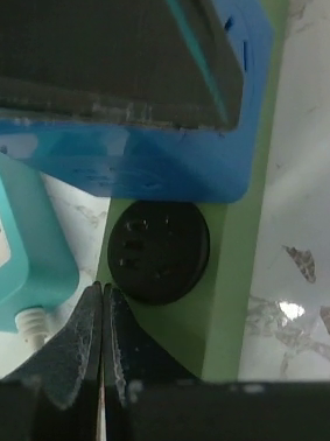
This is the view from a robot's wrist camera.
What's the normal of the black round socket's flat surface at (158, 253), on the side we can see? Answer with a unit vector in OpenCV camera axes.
x=-0.43, y=-0.24, z=-0.87
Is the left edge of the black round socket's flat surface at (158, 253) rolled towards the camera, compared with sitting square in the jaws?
No.
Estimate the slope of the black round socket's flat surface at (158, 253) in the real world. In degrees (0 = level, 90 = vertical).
2 deg.
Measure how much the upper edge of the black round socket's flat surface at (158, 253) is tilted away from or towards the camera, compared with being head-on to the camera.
12 deg away from the camera.
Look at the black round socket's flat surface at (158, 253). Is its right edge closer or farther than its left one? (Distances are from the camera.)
Closer.
